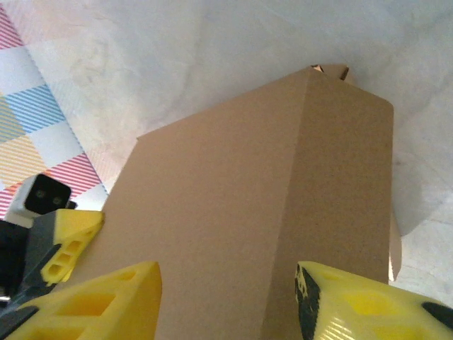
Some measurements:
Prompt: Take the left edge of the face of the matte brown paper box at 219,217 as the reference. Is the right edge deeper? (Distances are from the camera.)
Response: No.

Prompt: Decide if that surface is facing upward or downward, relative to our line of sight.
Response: Up.

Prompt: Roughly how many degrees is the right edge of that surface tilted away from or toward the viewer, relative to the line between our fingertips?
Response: 39 degrees toward.

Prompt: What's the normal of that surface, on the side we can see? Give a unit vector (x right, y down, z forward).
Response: (-0.64, -0.50, -0.58)

